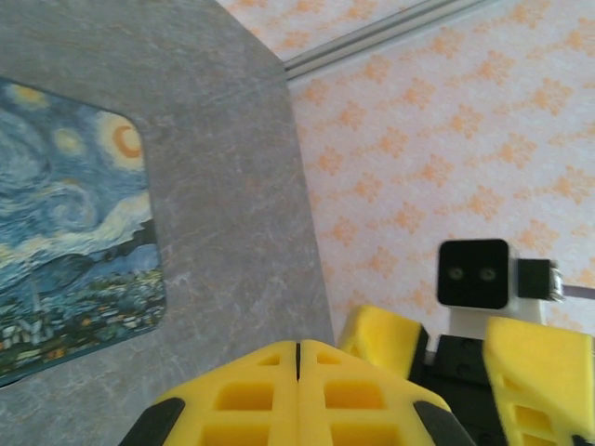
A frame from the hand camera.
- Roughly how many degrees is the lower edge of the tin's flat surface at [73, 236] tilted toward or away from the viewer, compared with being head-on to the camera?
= 12° toward the viewer.
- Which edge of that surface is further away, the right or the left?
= The right edge.
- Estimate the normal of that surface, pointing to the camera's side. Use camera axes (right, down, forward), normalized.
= (0.89, -0.19, -0.41)
